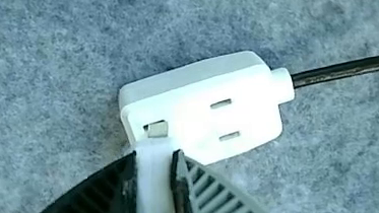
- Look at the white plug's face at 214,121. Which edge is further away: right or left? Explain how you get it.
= Normal (right, down, forward): [0.16, 0.35, -0.92]
Result: The right edge.
